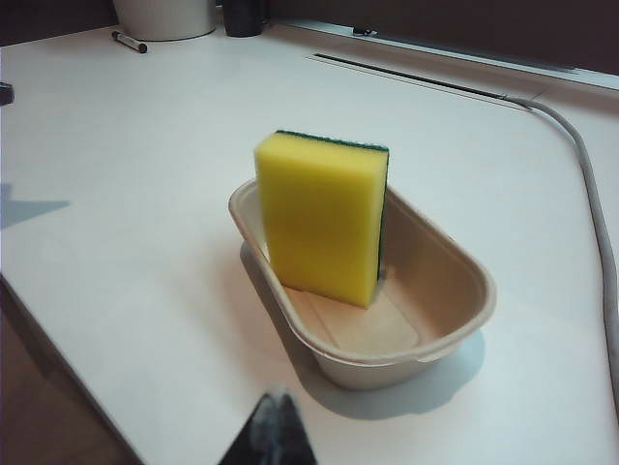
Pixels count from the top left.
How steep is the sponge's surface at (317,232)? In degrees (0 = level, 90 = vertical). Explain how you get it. Normal (right, down, forward): (-0.38, 0.61, -0.70)
Up: (-0.03, -0.80, -0.60)
Result: 86°
